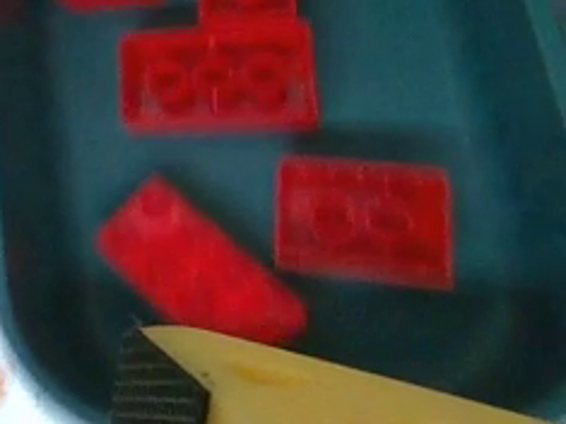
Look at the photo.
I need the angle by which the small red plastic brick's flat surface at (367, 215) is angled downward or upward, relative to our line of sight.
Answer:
2 degrees up
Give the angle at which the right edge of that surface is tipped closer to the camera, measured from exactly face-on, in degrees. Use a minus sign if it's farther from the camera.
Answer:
4
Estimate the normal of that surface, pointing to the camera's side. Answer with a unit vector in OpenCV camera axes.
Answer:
[-0.14, -0.03, -0.99]
